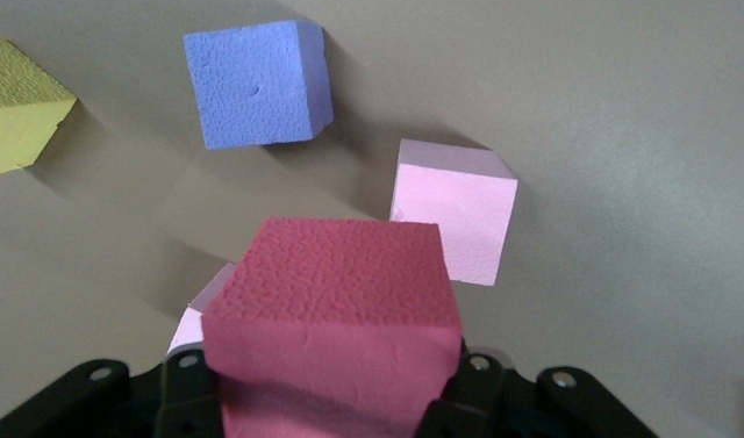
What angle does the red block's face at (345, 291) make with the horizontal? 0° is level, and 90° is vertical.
86 degrees.
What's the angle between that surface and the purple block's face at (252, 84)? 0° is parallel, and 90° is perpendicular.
86 degrees.
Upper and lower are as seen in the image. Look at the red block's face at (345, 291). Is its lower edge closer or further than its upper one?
Closer.
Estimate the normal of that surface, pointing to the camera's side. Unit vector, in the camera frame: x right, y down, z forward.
x=0.02, y=-0.91, z=-0.42
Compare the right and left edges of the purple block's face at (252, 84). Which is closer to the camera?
Right.
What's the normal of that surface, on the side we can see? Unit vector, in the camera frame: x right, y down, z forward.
x=-0.08, y=0.35, z=-0.93
